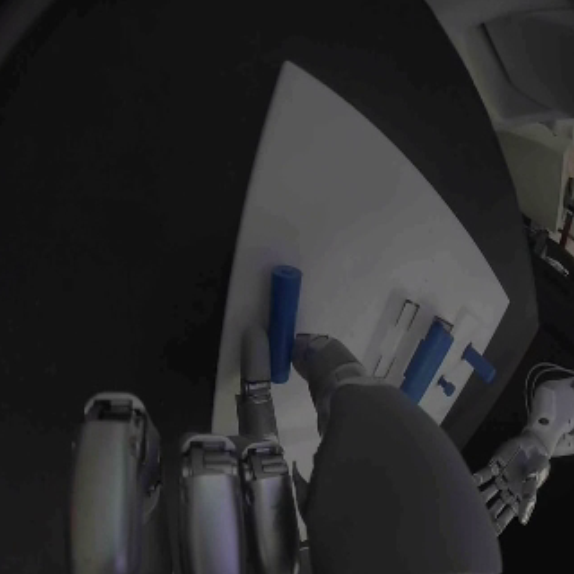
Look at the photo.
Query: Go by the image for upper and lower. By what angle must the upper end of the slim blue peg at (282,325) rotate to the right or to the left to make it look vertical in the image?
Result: Turn it 3 degrees left
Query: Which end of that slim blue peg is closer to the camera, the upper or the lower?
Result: Upper
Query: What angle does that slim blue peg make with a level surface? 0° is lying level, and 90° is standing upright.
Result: 4 degrees
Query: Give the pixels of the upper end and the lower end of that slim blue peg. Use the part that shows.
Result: (286,265) and (279,383)
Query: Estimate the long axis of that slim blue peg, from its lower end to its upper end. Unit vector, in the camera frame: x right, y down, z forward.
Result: (0.08, -0.90, -0.43)
